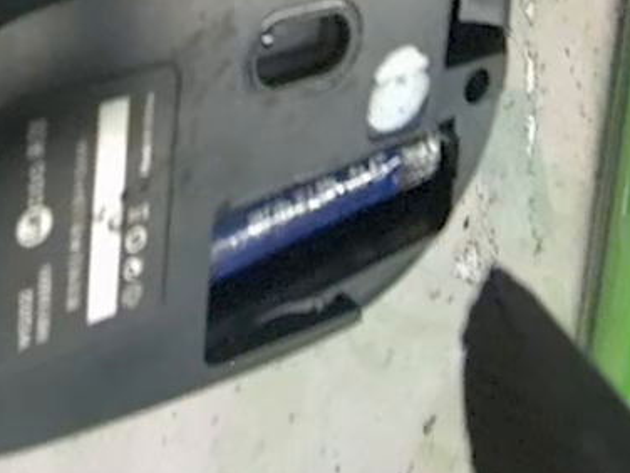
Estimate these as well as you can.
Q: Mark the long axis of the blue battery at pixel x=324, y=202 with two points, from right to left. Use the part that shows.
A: x=445, y=150 and x=202, y=255
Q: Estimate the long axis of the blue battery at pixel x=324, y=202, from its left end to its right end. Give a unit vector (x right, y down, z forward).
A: [0.74, -0.30, 0.60]
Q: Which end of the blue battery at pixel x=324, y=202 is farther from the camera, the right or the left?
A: The right end.
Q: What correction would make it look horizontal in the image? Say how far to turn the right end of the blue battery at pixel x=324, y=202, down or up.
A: Turn it 23° down.
